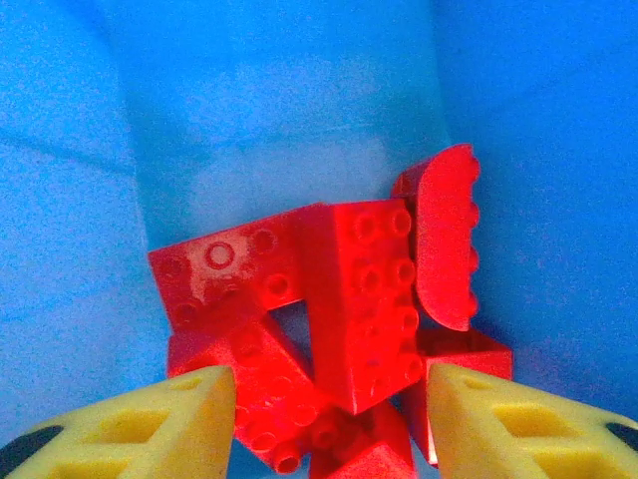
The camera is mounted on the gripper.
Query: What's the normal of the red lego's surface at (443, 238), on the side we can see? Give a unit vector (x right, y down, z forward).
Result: x=0.12, y=0.05, z=-0.99
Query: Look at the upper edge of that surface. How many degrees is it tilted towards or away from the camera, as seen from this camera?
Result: 3 deg towards the camera.
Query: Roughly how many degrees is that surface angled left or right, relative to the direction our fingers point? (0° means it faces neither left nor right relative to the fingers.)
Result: 9 deg right.
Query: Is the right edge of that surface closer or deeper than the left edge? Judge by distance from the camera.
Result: Deeper.
